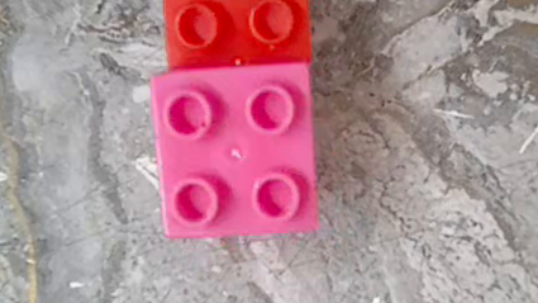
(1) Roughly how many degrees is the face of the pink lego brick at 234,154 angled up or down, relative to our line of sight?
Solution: down by 6°
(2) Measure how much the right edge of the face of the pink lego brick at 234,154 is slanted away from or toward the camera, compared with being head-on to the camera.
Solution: toward by 7°
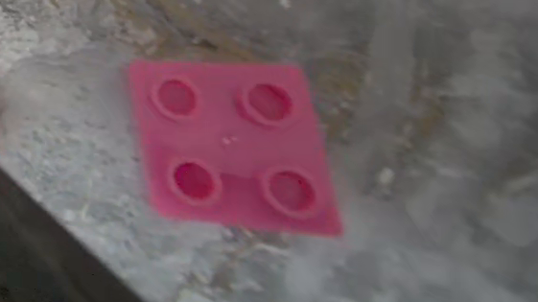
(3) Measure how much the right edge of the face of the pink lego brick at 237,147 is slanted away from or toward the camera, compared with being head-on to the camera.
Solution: away by 10°
